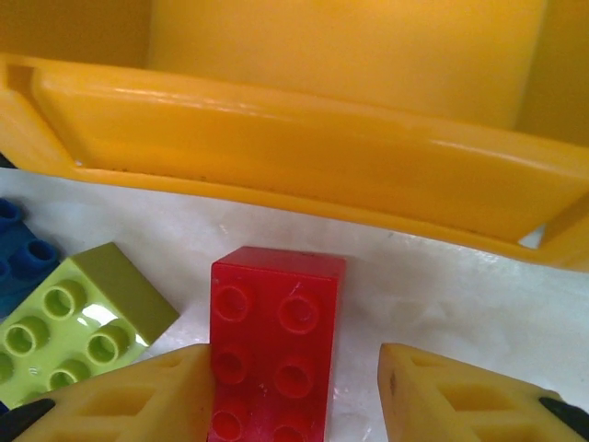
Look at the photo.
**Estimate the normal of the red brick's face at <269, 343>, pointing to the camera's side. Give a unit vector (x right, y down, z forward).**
(-0.15, 0.09, -0.98)

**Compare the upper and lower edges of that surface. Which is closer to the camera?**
upper

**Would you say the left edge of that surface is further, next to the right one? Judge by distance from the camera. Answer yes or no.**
yes

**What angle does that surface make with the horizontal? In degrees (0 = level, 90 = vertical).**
7°

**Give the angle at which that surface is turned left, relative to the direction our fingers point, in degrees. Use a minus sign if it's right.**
10

